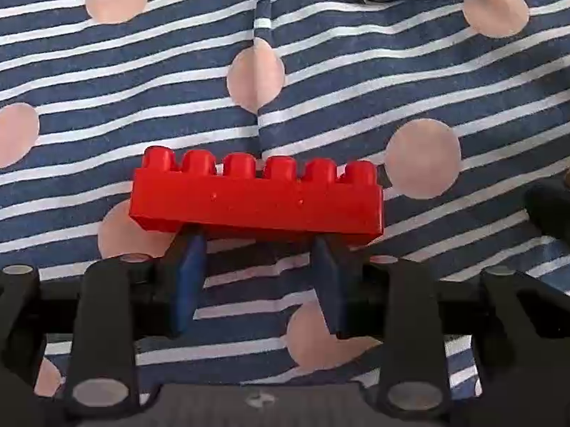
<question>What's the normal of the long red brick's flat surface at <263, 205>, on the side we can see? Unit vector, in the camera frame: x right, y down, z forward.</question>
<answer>x=0.06, y=-0.20, z=-0.98</answer>
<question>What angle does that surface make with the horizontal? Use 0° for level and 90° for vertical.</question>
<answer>4 deg</answer>
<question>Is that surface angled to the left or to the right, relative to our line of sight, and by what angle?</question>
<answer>1 deg right</answer>
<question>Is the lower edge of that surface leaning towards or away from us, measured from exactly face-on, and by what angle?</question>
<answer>13 deg towards</answer>
